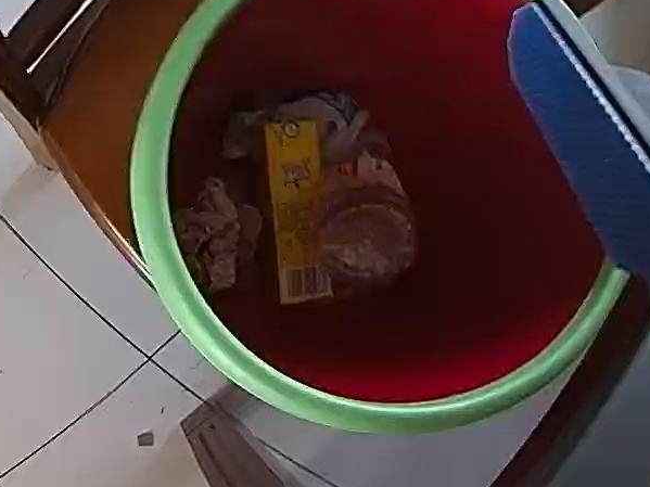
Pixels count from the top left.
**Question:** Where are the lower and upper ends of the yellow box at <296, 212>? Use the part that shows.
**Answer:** <301, 303> and <290, 120>

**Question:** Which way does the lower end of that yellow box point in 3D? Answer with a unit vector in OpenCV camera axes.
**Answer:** [0.08, 1.00, -0.03]

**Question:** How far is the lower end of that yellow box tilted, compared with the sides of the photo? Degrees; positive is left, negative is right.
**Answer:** -3

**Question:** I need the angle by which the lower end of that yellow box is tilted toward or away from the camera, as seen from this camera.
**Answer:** 5° toward.

